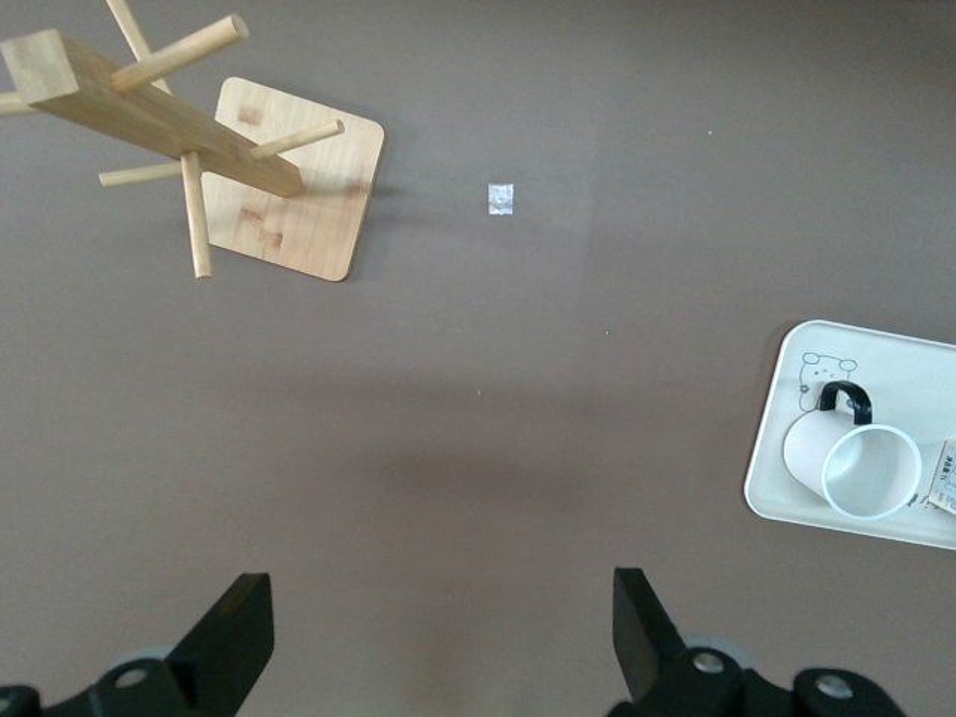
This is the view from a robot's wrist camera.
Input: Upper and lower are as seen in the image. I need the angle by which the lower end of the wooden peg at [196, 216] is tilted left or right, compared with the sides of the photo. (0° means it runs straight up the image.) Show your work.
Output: Ends: lower [204, 277]; upper [189, 152]
Result: 7 degrees right.
